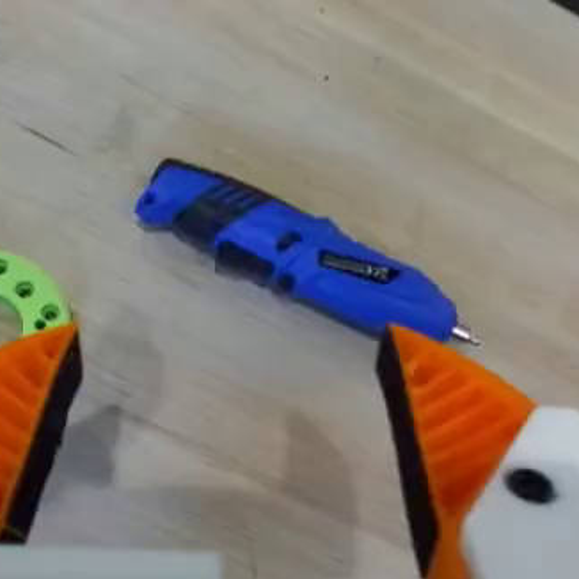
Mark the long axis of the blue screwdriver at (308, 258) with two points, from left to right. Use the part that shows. (146, 181) and (480, 340)
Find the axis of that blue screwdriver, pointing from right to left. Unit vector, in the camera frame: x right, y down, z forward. [-0.89, -0.43, -0.13]
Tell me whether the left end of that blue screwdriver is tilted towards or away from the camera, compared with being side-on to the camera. towards the camera
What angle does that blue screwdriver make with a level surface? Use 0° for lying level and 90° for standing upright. 3°
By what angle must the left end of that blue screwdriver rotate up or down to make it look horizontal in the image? turn it 26° down
